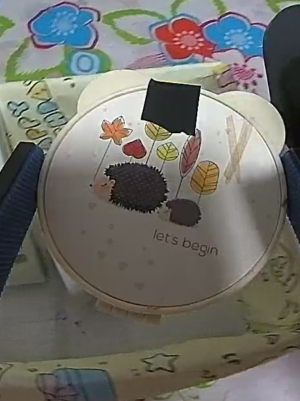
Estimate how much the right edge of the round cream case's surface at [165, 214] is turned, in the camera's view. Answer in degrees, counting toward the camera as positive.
-2
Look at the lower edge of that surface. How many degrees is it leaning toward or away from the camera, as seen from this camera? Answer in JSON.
{"direction": "toward", "degrees": 14}
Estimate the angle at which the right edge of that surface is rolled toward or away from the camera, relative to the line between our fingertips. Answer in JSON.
{"direction": "none", "degrees": 0}
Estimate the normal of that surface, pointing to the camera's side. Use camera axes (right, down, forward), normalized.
x=-0.01, y=-0.27, z=-0.96
